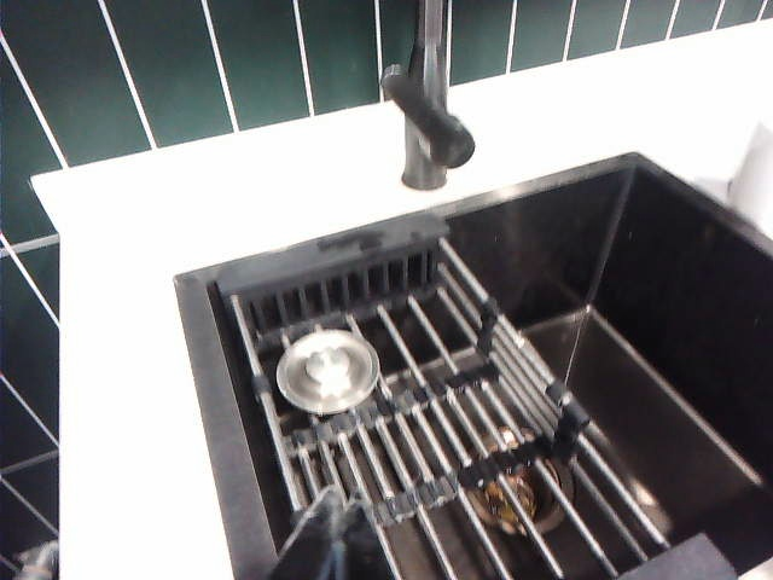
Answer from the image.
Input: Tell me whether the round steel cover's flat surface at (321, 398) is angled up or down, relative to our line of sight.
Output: up
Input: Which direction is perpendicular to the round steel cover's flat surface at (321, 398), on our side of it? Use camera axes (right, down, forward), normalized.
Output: x=-0.02, y=-0.71, z=-0.71
